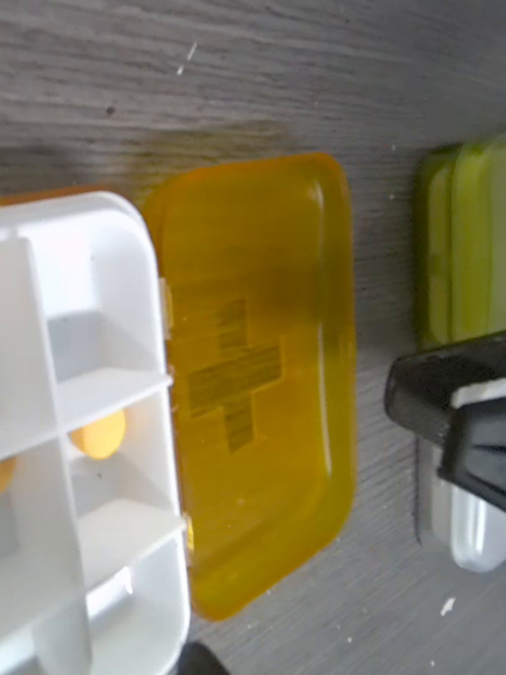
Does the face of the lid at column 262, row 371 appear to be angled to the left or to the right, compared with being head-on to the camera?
to the right
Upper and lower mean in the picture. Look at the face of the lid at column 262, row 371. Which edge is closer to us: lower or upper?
the upper edge
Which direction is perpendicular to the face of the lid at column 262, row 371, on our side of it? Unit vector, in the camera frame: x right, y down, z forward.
[0.82, 0.09, -0.56]
